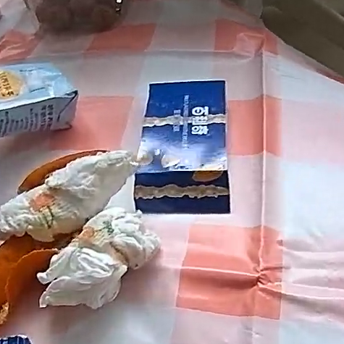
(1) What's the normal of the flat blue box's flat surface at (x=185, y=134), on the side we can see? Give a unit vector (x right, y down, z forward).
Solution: x=-0.12, y=-0.67, z=-0.74
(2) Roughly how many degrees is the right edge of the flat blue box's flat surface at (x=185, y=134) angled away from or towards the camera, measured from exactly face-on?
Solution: Towards the camera by 8 degrees.
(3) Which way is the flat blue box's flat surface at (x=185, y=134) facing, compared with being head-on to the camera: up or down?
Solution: Up.
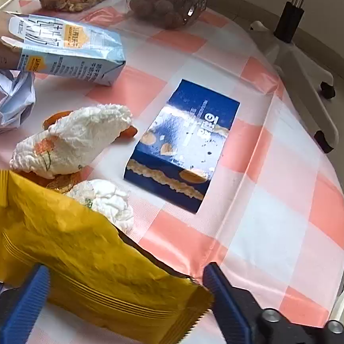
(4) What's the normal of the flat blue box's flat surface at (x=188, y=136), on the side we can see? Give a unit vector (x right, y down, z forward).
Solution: x=0.15, y=-0.49, z=-0.86
